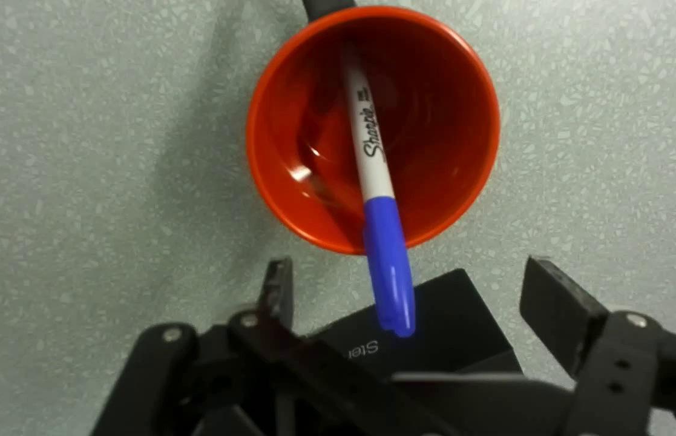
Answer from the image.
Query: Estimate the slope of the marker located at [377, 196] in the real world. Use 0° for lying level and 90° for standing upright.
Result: 50 degrees.
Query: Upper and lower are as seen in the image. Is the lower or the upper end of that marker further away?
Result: Upper.
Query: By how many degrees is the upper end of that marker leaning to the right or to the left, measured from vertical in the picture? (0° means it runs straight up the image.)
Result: 9 degrees left.
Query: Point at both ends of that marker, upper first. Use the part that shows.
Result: [353, 52] and [400, 338]
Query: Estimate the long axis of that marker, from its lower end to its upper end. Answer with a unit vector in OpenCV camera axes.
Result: (-0.10, -0.89, 0.45)
